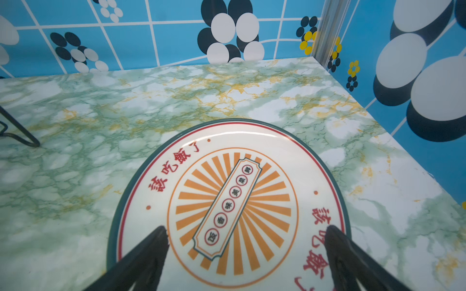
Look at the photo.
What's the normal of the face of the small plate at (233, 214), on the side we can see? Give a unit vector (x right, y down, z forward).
(-0.05, -0.64, -0.77)
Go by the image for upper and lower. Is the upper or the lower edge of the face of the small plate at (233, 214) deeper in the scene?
Upper
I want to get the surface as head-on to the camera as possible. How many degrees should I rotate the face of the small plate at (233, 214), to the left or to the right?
Turn it 3° right
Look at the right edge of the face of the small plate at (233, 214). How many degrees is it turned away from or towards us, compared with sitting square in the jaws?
0°
